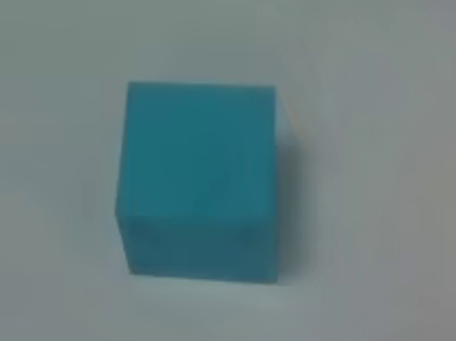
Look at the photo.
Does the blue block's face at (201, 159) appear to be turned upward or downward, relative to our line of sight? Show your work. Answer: Normal (right, down, forward): (-0.04, -0.48, -0.88)
Result: Up.
